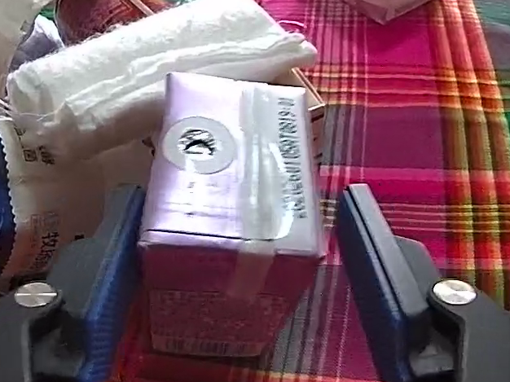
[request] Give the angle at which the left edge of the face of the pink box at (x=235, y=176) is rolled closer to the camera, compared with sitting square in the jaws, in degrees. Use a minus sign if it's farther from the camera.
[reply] 5
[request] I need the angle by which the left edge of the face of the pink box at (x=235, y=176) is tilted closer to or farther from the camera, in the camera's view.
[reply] Closer to the camera by 6 deg
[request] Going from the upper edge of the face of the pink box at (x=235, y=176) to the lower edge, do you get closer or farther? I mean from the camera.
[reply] Closer
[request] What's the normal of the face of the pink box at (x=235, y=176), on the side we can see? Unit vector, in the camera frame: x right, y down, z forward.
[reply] (0.12, -0.55, -0.83)
